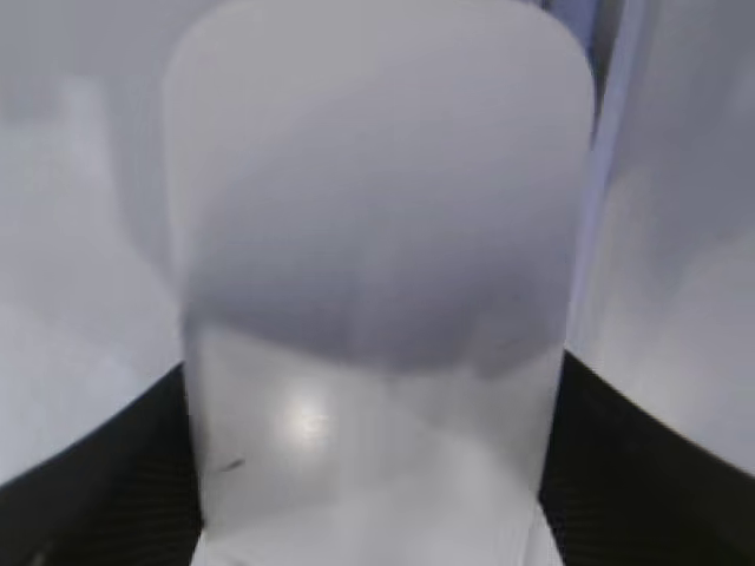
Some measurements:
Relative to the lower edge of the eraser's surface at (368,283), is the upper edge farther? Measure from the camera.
No.
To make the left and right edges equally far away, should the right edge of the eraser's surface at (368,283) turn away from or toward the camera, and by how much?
Turn it 2 degrees toward the camera.
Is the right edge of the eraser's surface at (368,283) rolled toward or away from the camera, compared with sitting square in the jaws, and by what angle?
1 degree away from the camera.
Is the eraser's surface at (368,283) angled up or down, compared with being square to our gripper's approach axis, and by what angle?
6 degrees up.
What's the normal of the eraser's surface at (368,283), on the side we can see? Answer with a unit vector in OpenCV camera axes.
(0.04, 0.36, -0.93)
